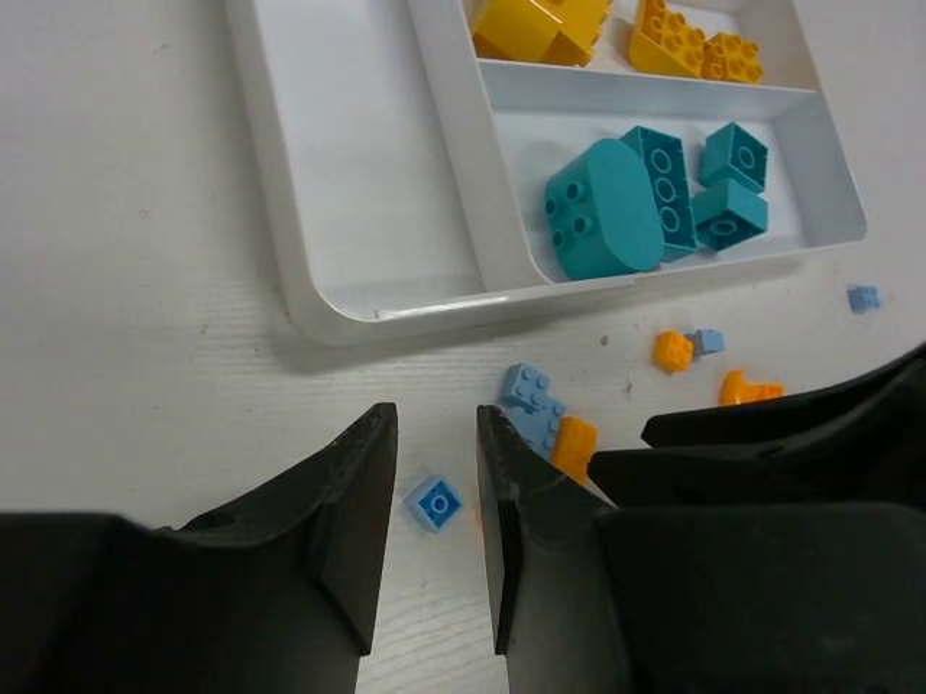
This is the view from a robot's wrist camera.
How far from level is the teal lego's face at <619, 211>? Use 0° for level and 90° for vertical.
1°.
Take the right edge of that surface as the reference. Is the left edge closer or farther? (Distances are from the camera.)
Closer.
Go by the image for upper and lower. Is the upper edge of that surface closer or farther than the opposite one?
Farther.
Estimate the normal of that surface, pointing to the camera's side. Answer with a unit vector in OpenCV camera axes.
[0.45, -0.21, -0.87]
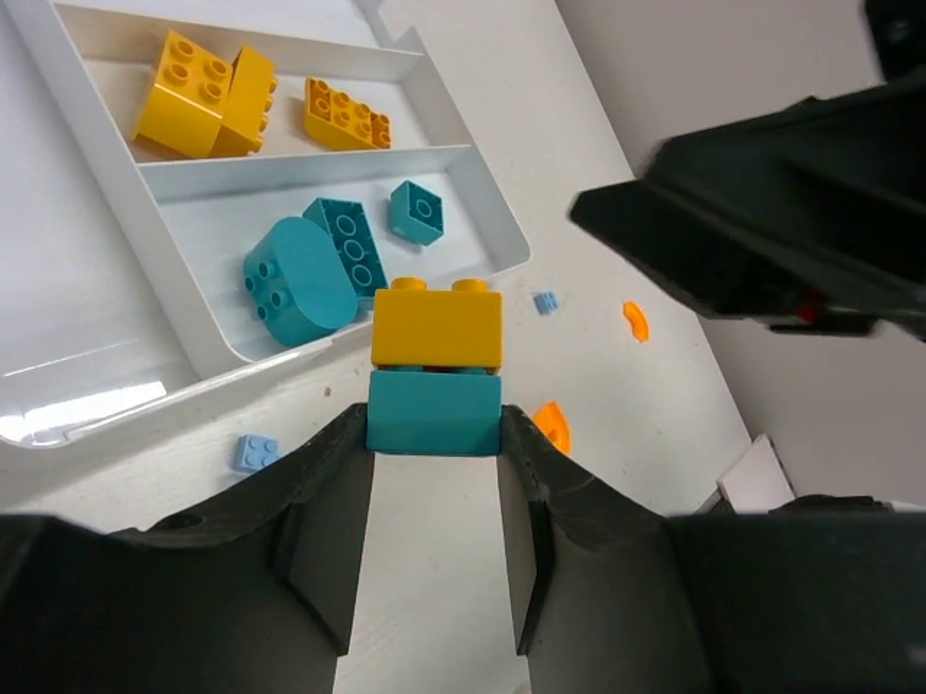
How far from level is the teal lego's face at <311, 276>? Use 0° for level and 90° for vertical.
1°.
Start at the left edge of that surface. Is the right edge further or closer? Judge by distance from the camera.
Further.
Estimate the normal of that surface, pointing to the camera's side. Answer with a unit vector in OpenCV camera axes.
[0.68, -0.35, -0.65]
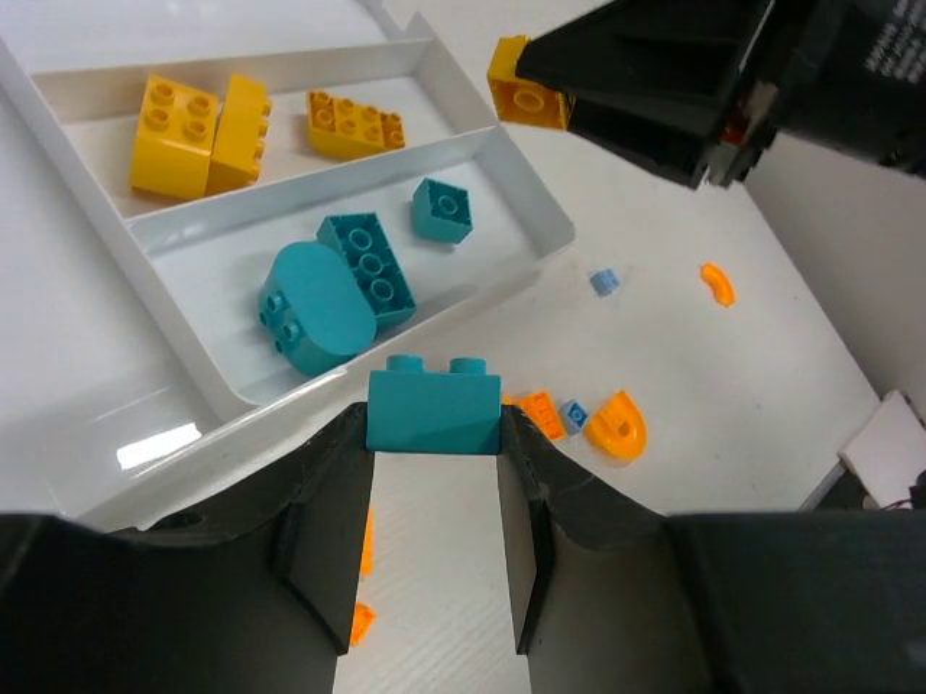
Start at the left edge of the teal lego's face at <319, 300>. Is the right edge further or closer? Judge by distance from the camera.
Further.
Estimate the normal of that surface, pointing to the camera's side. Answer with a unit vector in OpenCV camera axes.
[0.50, -0.41, -0.76]
